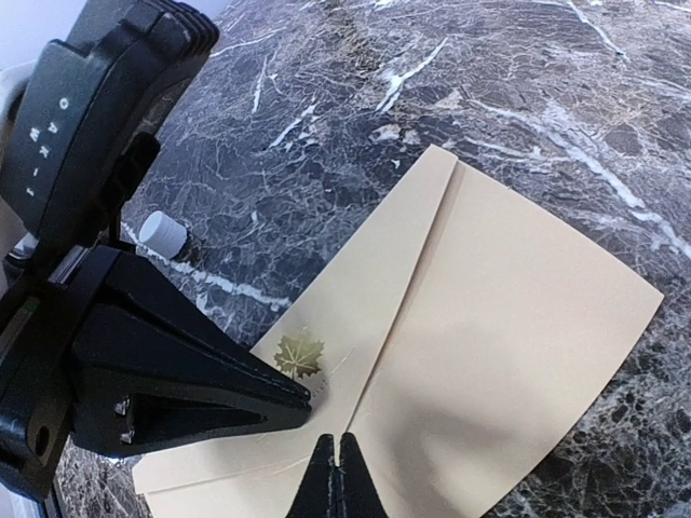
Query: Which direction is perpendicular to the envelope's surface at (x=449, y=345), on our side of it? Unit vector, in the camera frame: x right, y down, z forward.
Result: (-0.45, -0.42, -0.79)
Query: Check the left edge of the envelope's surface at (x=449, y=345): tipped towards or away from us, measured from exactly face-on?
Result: Away from us
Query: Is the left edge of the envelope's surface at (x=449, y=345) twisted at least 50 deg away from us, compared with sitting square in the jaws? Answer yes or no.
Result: No
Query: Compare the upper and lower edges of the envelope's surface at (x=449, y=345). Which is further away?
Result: The upper edge
